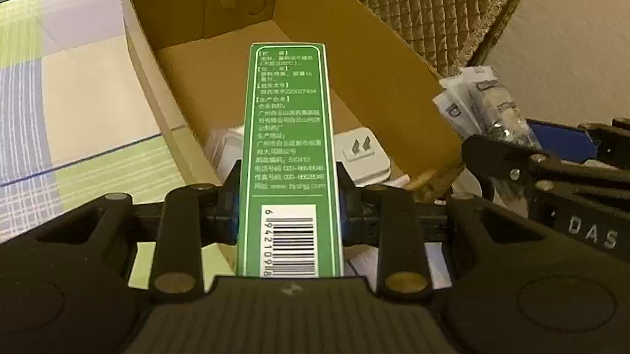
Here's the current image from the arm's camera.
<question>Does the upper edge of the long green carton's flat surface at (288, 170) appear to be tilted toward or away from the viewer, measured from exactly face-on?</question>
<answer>away</answer>
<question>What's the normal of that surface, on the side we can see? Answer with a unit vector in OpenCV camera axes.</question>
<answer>(0.05, -0.47, -0.88)</answer>
